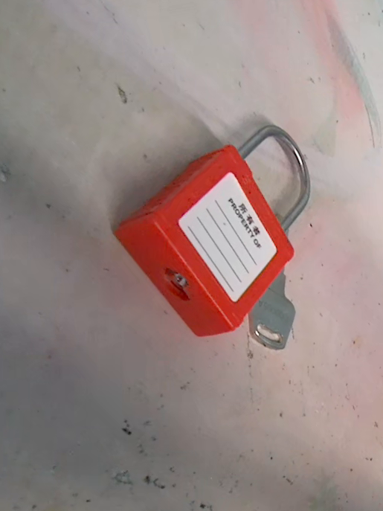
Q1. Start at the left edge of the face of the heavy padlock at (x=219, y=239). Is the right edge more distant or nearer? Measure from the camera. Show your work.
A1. Normal (right, down, forward): [0.59, -0.21, -0.78]
Result: More distant

